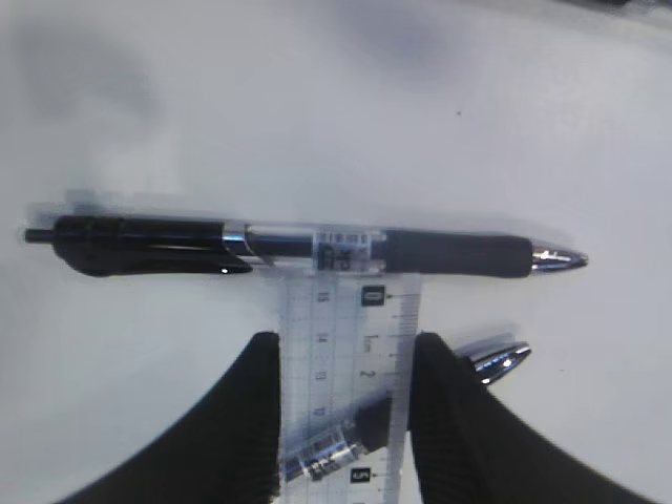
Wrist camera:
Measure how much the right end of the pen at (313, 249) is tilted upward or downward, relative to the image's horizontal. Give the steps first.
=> Ends: right (587, 257); left (24, 242)
Result: down by 2 deg
